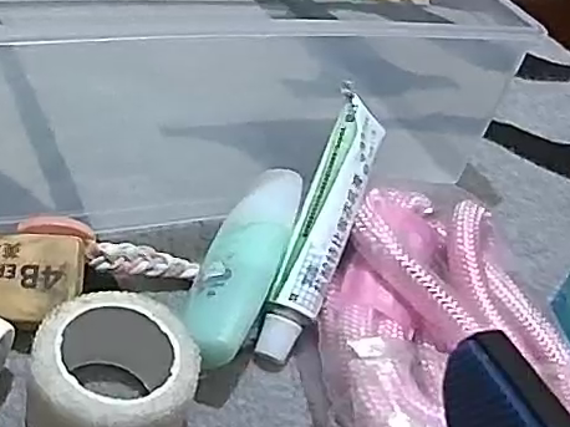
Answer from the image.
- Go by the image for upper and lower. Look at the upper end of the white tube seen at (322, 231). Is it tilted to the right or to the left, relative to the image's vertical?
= to the right
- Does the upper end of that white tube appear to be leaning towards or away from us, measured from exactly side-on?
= away from us
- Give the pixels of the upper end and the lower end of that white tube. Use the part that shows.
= (369, 96) and (269, 364)
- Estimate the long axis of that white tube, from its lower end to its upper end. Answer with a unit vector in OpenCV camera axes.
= [0.34, -0.87, 0.35]
